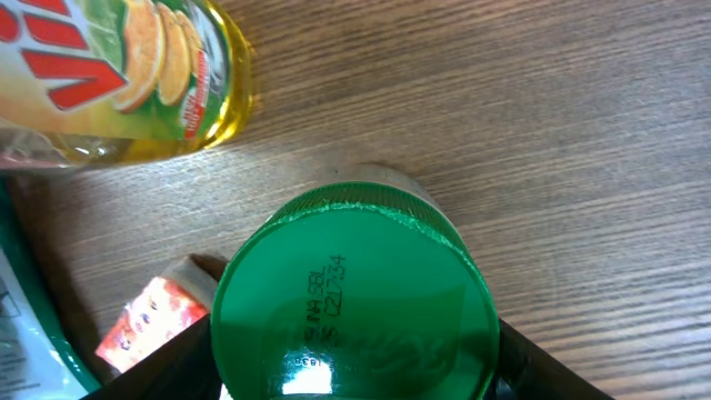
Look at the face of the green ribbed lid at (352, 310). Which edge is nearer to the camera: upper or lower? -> upper
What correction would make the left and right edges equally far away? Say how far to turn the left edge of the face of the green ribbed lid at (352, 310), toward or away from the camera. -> turn it toward the camera by 3 deg
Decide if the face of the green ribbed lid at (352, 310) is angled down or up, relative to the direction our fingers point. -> up
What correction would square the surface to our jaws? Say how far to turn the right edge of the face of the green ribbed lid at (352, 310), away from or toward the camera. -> turn it away from the camera by 2 deg
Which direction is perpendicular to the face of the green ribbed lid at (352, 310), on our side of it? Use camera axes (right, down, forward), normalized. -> [-0.03, 0.19, -0.98]
